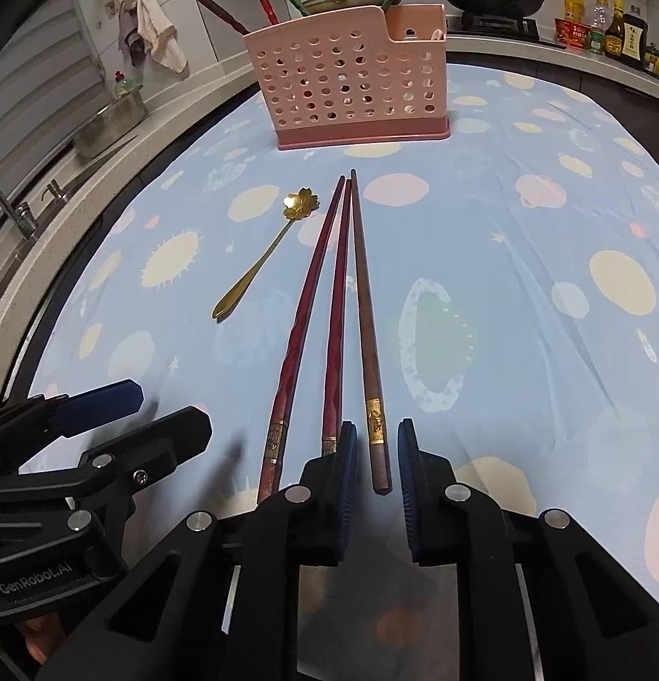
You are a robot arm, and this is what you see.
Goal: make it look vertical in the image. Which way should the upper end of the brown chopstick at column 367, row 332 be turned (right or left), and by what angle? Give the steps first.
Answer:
Ends: upper column 352, row 170; lower column 384, row 495
Result: Turn it 6 deg right.
